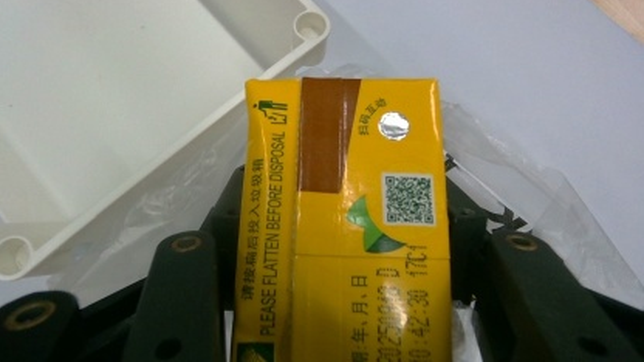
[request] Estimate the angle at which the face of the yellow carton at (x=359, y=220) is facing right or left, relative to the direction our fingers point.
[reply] 2° left
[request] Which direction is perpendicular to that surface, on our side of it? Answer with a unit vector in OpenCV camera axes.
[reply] [-0.01, -0.22, -0.98]
